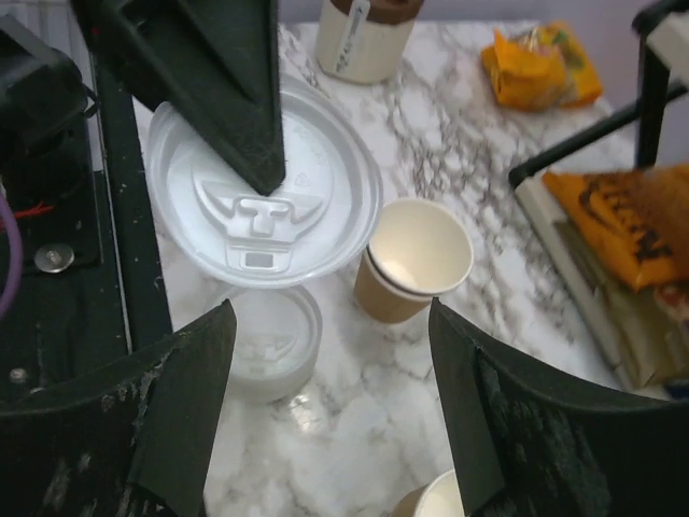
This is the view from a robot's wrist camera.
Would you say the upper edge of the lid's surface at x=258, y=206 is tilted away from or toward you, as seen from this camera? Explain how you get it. Normal (right, down, forward): [0.36, -0.22, -0.91]
Result: Away.
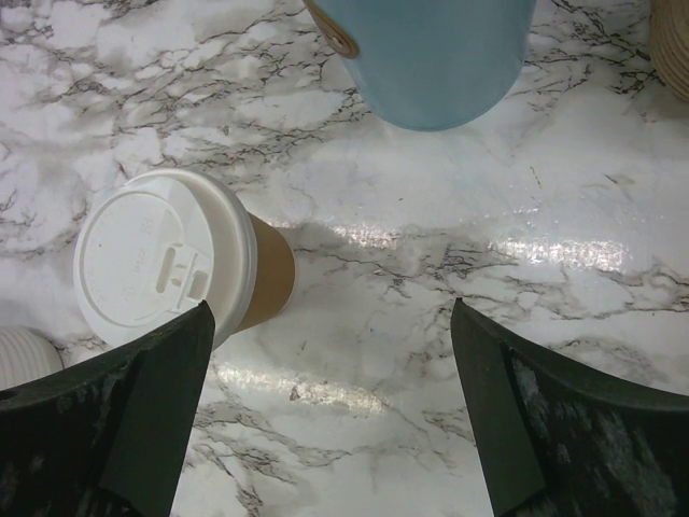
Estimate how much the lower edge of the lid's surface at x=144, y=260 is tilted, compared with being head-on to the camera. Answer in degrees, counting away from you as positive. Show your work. Normal (right, down, forward): [-0.33, -0.07, -0.94]
Result: -6
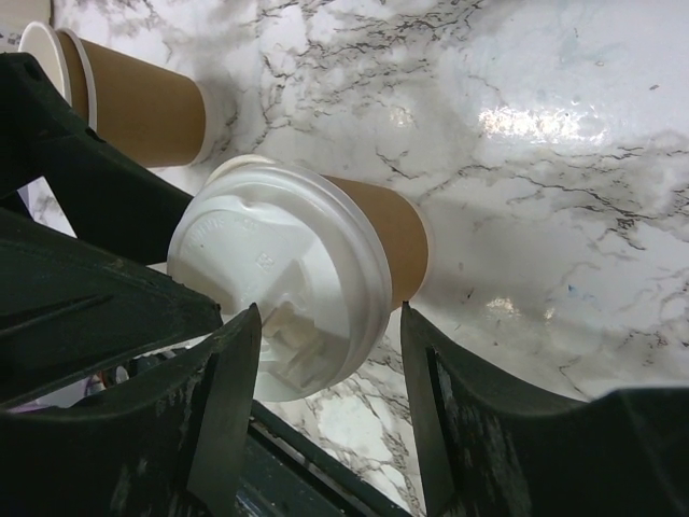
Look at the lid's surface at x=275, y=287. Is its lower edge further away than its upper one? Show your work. Normal (right, down, forward): [-0.44, 0.22, -0.87]
Result: Yes.
